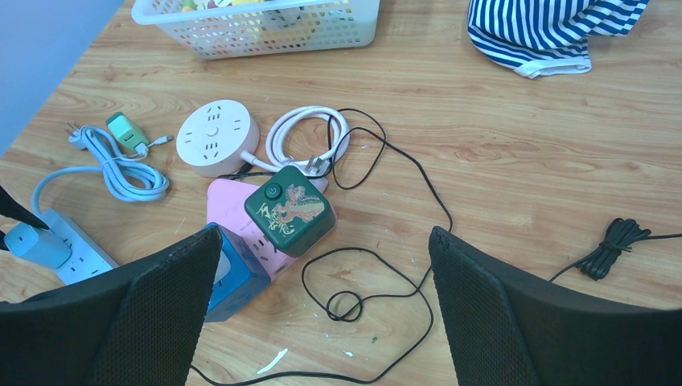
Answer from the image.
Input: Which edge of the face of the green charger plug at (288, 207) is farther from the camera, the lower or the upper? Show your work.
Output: Normal (right, down, forward): x=-0.09, y=-0.31, z=-0.95
Result: Upper.
